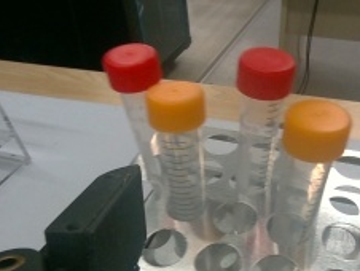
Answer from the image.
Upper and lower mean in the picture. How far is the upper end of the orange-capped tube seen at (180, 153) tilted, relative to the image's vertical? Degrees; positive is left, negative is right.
6
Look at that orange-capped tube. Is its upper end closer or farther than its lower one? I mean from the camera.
closer
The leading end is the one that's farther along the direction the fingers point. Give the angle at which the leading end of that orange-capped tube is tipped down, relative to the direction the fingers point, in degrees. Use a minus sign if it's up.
62
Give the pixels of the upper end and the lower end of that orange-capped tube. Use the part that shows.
(173, 82) and (188, 221)
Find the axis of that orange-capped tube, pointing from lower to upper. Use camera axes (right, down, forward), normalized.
(-0.08, -0.81, -0.58)
